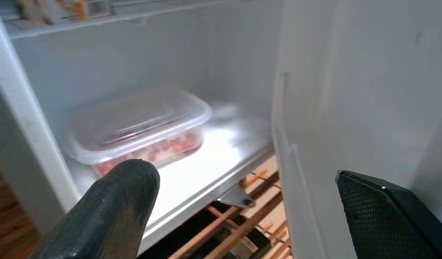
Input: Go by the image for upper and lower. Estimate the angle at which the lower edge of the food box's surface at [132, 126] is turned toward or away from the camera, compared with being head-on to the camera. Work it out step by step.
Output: Normal (right, down, forward): x=0.01, y=-0.84, z=-0.54
Result: Toward the camera by 59°.
